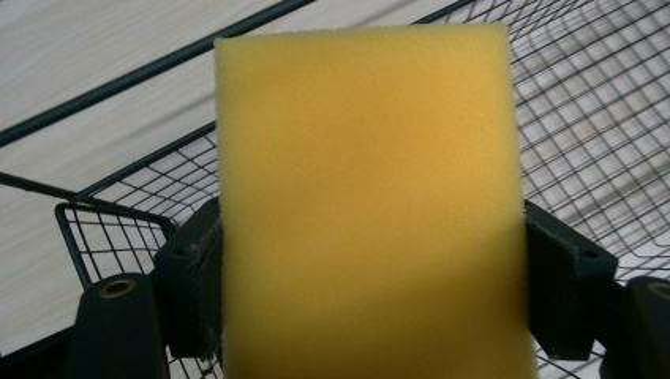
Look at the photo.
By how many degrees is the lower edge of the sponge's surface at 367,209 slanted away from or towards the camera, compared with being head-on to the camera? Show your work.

Normal (right, down, forward): [0.01, 0.01, -1.00]
Result: 4° away from the camera.

